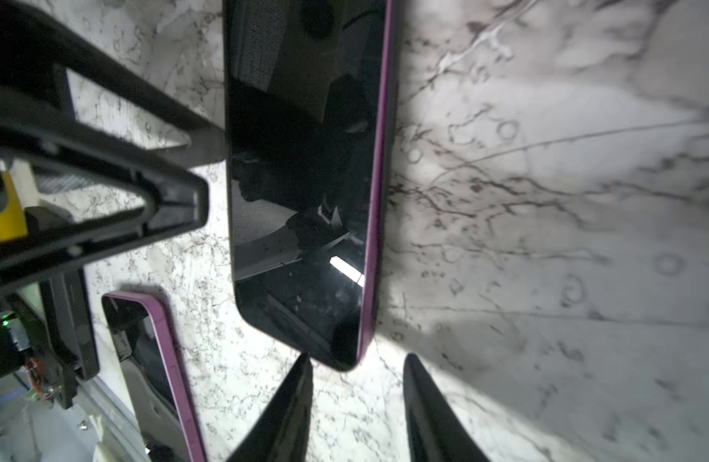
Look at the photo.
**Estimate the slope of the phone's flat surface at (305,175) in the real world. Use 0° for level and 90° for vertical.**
2 deg

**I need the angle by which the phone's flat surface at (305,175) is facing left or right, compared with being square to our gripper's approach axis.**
left by 27 deg

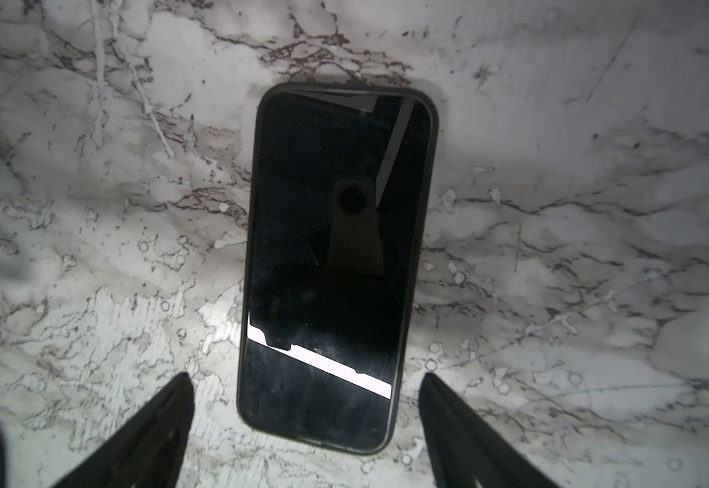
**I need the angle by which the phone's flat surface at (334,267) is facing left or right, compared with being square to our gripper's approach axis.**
left by 9 deg

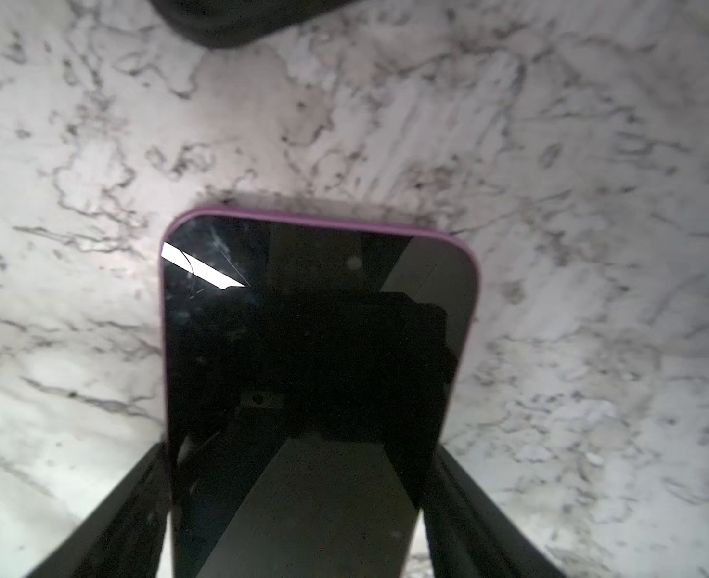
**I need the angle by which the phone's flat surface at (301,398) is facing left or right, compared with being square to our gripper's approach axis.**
0 deg

